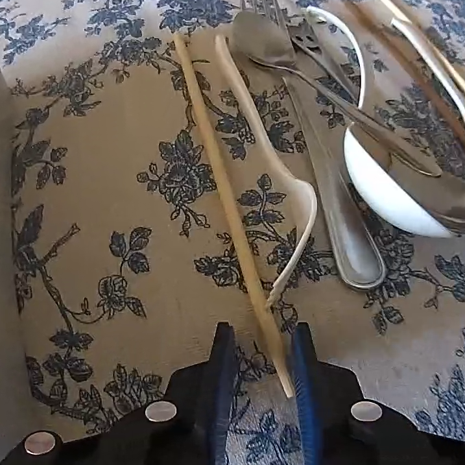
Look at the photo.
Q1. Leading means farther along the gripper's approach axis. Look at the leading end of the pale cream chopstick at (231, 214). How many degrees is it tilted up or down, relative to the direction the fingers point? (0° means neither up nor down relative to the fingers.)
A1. 49° up

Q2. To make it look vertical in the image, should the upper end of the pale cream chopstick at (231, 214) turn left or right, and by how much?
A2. turn it 17° right

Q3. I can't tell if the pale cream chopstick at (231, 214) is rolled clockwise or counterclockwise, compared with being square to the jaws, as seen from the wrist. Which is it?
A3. counterclockwise

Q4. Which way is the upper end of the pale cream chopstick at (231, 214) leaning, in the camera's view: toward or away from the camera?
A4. away

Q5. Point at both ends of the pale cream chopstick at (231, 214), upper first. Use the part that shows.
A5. (177, 31) and (290, 397)

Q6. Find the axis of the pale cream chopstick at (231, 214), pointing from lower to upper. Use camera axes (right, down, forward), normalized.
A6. [-0.26, -0.86, 0.44]

